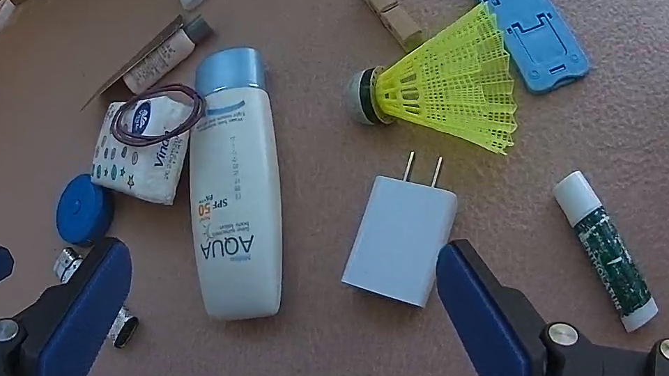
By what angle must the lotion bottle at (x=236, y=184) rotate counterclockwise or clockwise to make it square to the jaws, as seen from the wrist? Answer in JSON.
{"turn": "CW", "degrees": 6}
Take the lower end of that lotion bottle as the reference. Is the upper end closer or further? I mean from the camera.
Further.
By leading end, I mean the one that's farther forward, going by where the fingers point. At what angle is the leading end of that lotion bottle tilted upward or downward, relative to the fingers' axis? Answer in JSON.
{"direction": "up", "degrees": 47}
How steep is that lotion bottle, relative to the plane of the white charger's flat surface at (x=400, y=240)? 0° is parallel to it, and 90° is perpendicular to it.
1°.
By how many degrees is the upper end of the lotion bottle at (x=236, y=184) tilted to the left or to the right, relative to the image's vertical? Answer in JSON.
{"direction": "left", "degrees": 2}
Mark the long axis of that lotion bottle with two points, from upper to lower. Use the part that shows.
(x=233, y=47) and (x=242, y=319)
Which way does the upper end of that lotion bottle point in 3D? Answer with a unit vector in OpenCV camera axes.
[-0.12, -0.94, 0.33]
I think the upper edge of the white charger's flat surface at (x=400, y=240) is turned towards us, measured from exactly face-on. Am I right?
No.
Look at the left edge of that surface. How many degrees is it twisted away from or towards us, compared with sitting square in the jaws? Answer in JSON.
{"direction": "away", "degrees": 26}
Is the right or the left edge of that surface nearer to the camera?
Right.
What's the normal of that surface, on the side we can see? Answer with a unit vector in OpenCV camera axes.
[-0.33, -0.30, -0.90]
